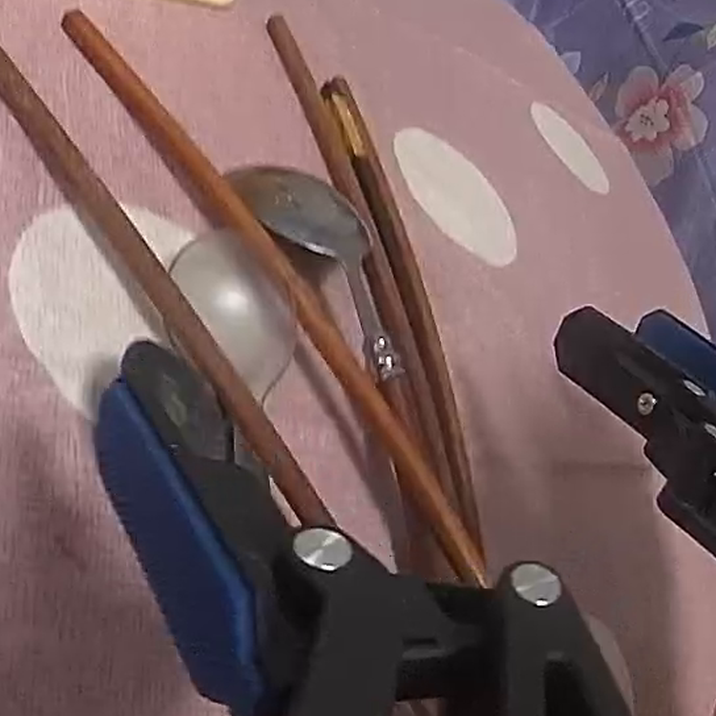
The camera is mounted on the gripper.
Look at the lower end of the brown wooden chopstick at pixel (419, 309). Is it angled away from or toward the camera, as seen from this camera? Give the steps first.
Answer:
Ends: lower (475, 548); upper (332, 78)
Axis, upper to lower (right, down, forward): [0.24, 0.86, -0.46]
Result: toward
